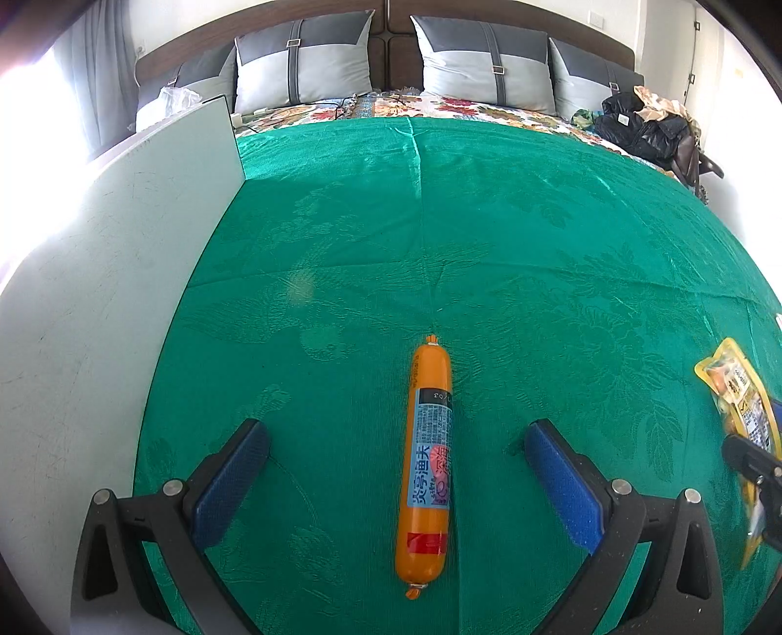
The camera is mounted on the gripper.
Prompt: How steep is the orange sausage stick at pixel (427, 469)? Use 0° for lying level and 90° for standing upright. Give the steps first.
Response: Ends: lower (417, 600); upper (432, 335)
Axis, upper to lower (right, down, forward): (-0.09, 0.77, -0.63)
Up: (-0.02, -0.63, -0.78)
Result: 1 degree

